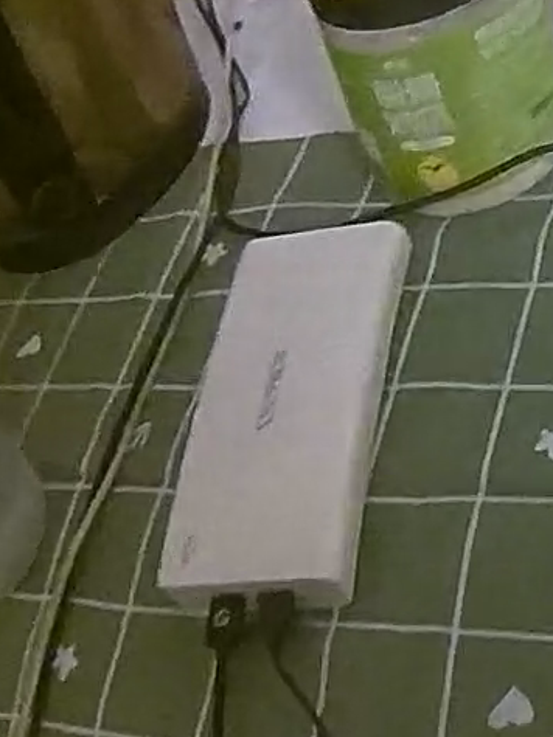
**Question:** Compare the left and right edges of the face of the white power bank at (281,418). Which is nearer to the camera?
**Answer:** Right

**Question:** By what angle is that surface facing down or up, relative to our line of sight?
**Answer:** 38° up

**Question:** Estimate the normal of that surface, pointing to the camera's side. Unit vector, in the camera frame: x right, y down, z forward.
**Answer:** [-0.40, -0.60, -0.70]

